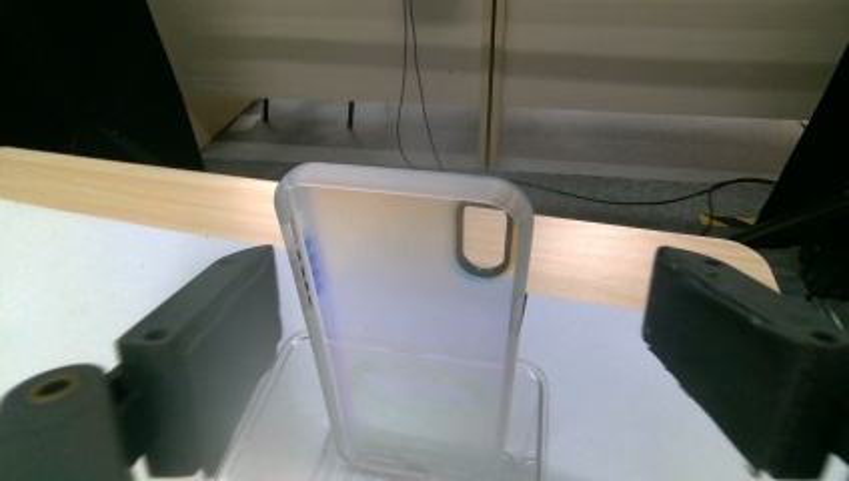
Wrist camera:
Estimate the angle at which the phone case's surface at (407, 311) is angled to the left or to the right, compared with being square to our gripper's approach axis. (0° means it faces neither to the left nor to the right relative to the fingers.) Left by 12 degrees
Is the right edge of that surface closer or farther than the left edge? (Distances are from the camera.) Closer
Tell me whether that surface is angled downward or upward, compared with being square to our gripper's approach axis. Down
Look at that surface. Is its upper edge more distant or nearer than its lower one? Nearer
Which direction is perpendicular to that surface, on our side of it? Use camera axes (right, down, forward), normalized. (-0.18, 0.63, -0.76)
